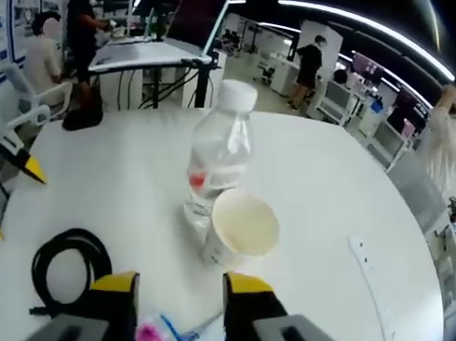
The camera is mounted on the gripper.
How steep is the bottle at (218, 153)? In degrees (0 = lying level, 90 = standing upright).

80 degrees

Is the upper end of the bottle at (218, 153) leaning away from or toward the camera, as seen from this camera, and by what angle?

toward the camera by 30 degrees

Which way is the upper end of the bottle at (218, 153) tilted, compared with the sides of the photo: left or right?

right

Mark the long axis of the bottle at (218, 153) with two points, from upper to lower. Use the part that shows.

(241, 82) and (191, 224)

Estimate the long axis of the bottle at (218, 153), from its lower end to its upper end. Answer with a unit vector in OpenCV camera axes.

[0.34, -0.80, -0.49]

